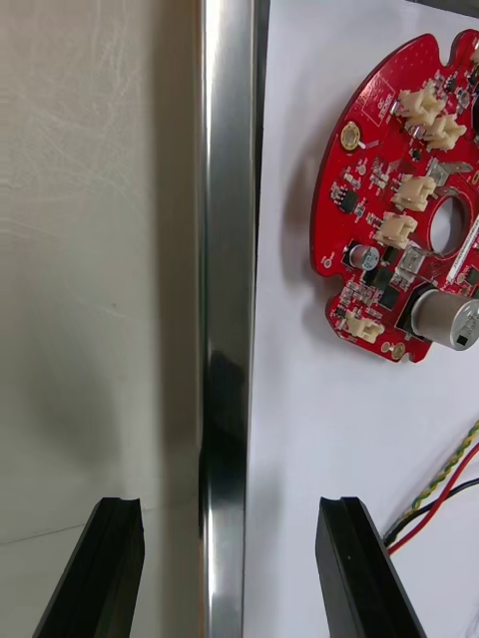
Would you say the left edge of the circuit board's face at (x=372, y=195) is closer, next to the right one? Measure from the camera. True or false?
True
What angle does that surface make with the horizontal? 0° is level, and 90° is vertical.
1°
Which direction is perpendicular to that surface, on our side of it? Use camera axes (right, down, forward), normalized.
[0.35, 0.26, -0.90]
